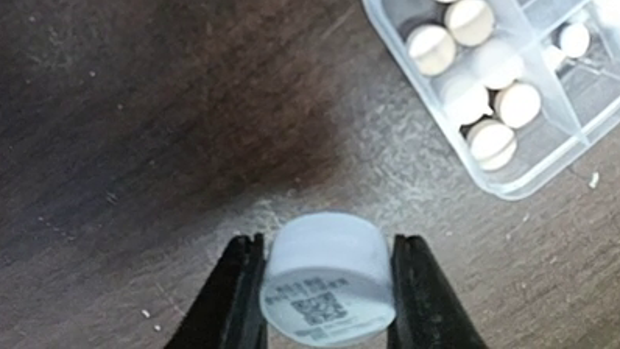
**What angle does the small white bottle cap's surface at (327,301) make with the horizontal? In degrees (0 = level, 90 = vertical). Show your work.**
Normal (right, down, forward): [-0.11, 0.63, -0.77]
Up: [0.08, 0.42, -0.90]
Result: 18°

